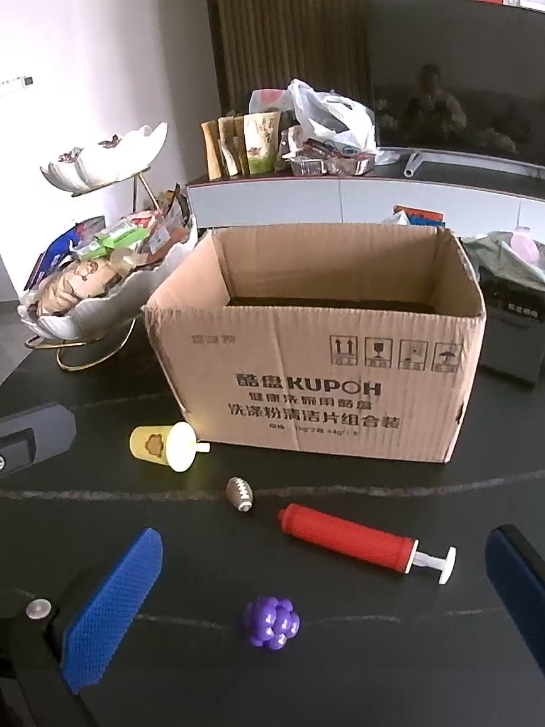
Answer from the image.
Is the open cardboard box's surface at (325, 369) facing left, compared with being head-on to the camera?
Yes.
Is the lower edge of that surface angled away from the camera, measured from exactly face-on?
Yes.
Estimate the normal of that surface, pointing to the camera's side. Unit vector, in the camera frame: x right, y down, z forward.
x=-0.26, y=0.67, z=-0.70
